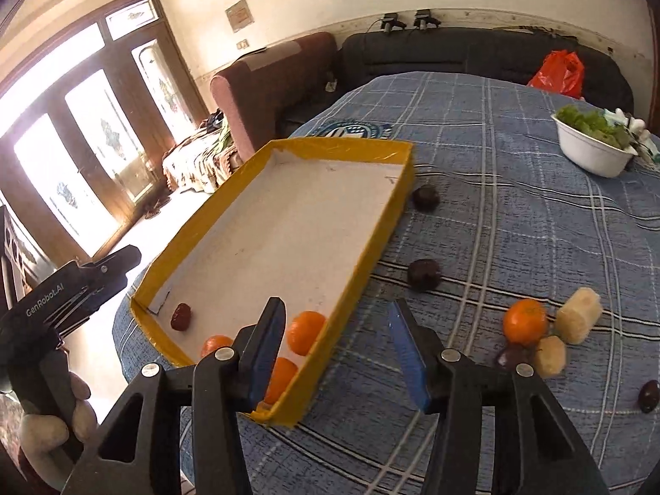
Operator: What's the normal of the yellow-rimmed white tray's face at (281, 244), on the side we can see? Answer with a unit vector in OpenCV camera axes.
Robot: x=-0.23, y=-0.63, z=-0.74
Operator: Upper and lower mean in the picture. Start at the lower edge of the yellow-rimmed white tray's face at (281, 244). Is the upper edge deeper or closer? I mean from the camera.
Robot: Deeper.
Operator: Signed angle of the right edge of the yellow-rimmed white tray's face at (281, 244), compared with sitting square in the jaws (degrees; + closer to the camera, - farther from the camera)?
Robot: 12
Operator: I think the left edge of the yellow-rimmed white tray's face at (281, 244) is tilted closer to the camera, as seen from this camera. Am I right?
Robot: No.
